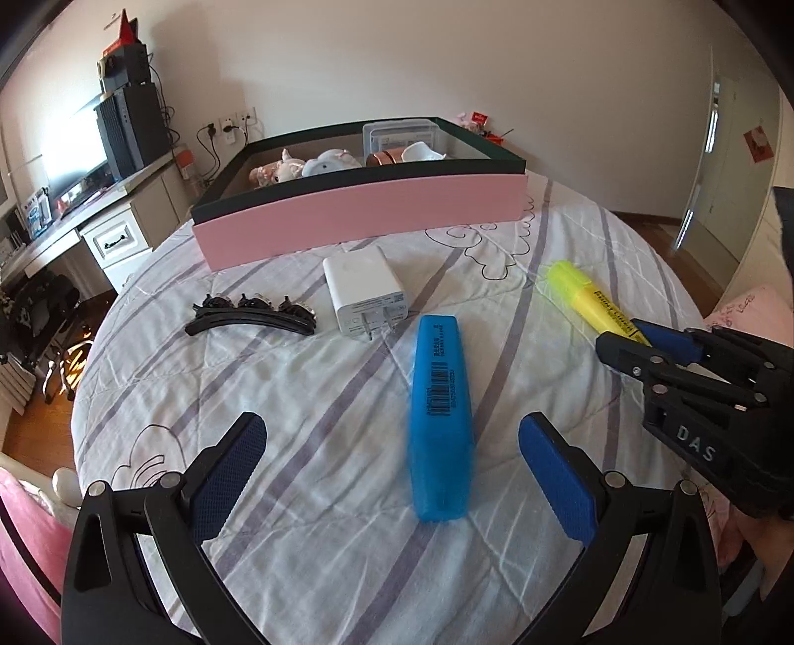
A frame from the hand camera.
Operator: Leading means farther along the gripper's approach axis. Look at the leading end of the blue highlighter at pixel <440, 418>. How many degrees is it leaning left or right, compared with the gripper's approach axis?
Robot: right by 6°
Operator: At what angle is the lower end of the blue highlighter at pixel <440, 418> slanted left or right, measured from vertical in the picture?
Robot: 0°
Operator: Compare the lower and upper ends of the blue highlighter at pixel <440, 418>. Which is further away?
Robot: the upper end
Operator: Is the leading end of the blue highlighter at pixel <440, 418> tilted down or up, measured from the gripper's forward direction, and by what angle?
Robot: up by 30°
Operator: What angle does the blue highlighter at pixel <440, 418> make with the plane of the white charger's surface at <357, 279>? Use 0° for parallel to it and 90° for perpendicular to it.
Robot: 3°
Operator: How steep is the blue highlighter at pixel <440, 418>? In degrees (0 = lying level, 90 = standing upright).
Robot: 2°
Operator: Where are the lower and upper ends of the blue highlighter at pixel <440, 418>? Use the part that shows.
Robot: <439, 522> and <438, 314>
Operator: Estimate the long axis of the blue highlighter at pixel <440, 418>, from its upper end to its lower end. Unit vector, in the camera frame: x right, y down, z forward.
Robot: (-0.07, 0.70, -0.71)
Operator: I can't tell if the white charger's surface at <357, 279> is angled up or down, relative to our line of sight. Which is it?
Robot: up
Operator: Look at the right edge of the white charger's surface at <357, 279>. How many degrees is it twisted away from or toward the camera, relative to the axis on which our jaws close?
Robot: toward the camera by 5°
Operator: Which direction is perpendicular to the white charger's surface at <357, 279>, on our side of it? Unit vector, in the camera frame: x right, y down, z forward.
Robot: (-0.05, -0.68, -0.74)
